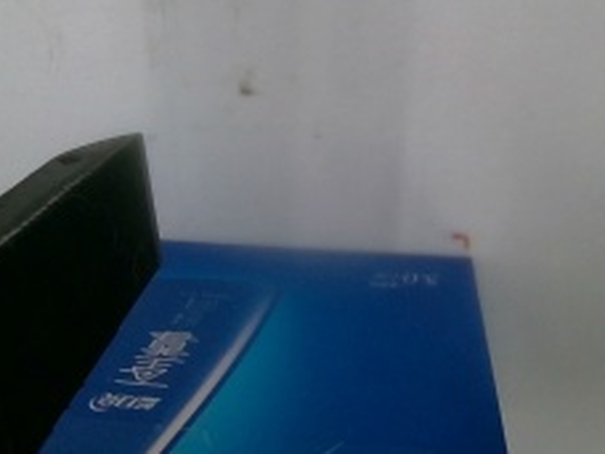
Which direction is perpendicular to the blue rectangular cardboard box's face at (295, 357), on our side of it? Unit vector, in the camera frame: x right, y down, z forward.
(-0.01, -0.92, -0.39)
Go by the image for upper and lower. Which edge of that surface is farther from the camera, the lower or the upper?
Upper
